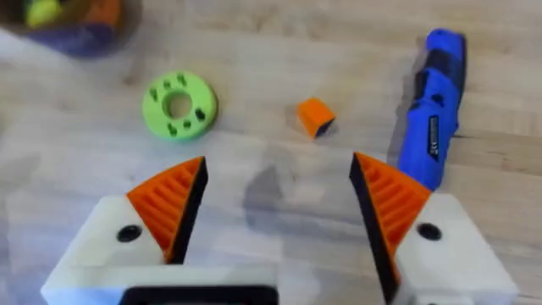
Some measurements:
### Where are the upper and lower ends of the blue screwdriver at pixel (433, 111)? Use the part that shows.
(455, 29) and (413, 185)

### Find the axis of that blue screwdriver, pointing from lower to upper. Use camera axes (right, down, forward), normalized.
[0.33, -0.94, 0.13]

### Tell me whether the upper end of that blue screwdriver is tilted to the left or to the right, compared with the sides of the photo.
Right

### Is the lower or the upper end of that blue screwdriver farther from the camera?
The upper end

